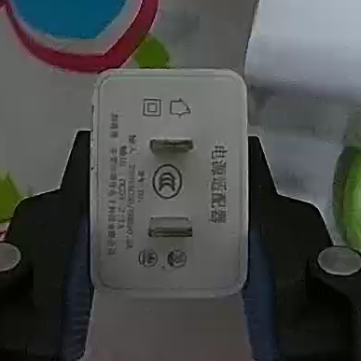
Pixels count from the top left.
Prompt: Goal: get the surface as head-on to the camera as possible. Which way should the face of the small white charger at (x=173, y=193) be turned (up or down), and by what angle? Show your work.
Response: Normal (right, down, forward): [0.00, 0.08, -1.00]
Result: Turn it up by 6°

